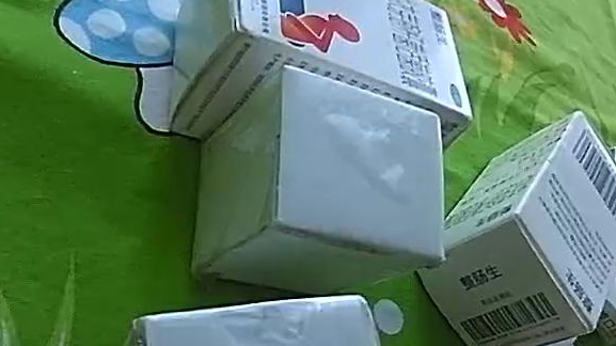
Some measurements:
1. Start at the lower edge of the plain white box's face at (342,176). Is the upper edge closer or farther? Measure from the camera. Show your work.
Normal (right, down, forward): (0.49, -0.30, -0.82)
Result: farther
